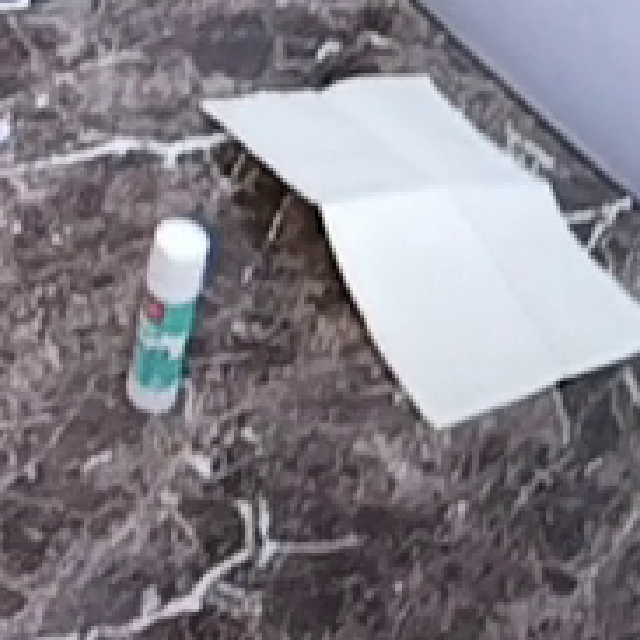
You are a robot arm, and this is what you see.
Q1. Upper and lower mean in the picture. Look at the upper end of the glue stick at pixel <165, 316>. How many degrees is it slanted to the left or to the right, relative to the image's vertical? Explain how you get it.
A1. Ends: upper <185, 219>; lower <149, 413>
Result: Right by 11 degrees.

